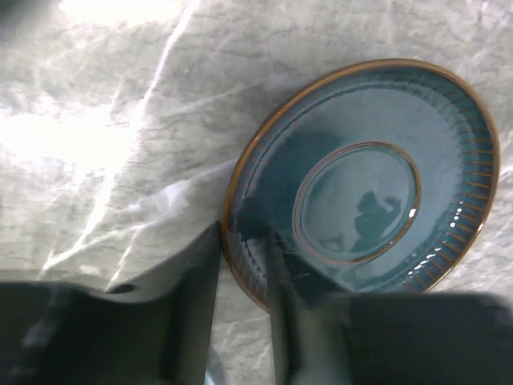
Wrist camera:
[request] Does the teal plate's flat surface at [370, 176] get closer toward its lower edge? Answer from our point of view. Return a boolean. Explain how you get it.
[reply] Normal (right, down, forward): [0.18, 0.40, -0.90]
Result: false
